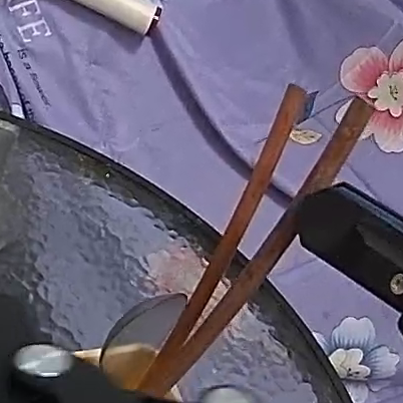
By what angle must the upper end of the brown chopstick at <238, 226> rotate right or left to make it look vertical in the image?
turn it left by 26°

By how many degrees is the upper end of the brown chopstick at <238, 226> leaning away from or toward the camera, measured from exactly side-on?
0°

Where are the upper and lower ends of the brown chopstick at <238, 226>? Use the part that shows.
<297, 85> and <165, 360>

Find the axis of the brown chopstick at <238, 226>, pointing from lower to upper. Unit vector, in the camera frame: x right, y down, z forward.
(0.44, -0.90, 0.00)

